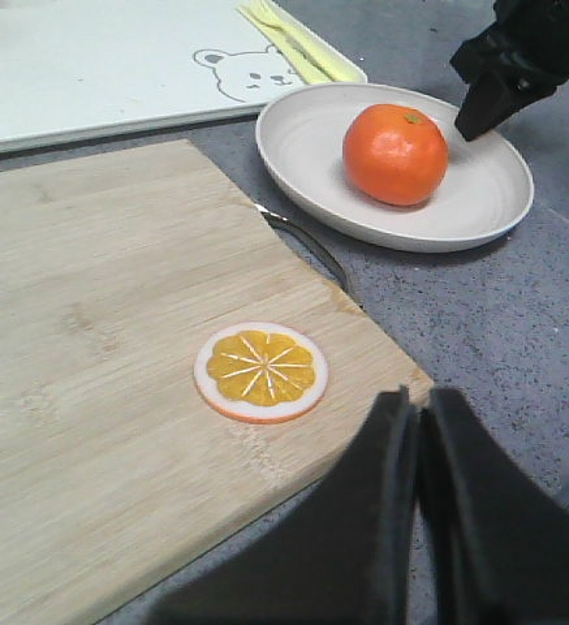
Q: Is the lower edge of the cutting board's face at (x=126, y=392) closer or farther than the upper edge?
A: closer
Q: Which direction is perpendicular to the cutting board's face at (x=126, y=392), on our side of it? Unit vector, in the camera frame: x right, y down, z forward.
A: (0.07, -0.68, -0.73)
